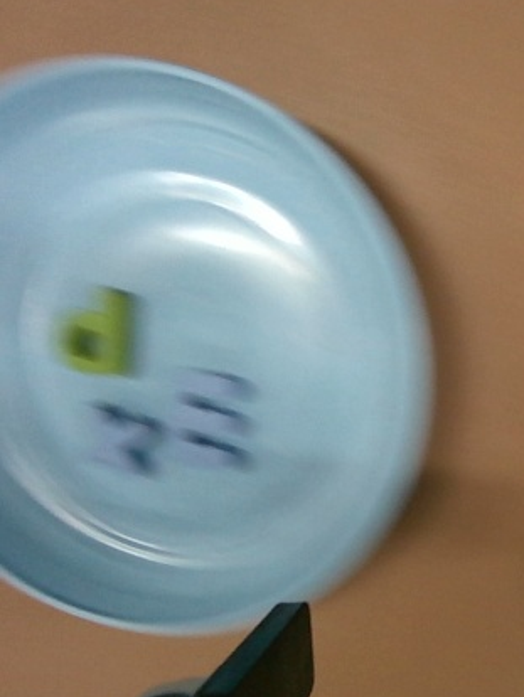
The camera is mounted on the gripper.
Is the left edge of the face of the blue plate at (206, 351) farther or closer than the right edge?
farther
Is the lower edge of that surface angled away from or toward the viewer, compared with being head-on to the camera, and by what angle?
away by 5 degrees
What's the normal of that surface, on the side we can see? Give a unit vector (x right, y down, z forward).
(-0.44, 0.08, -0.90)
